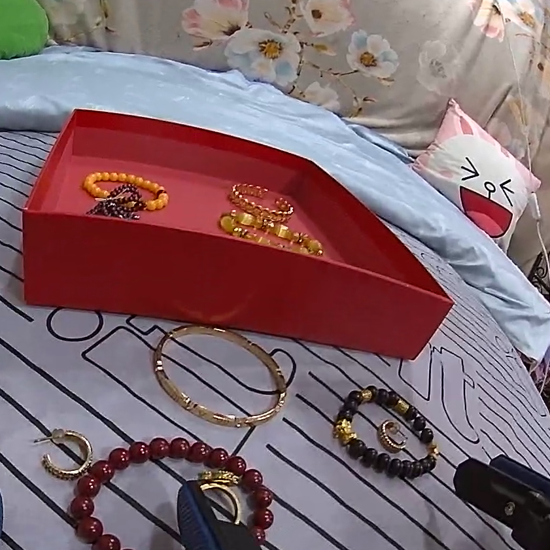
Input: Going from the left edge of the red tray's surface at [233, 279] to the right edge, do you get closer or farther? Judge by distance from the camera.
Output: farther
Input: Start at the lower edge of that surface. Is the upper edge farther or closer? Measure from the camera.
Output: closer
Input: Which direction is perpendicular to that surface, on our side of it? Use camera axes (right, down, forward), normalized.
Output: (0.27, 0.60, -0.75)
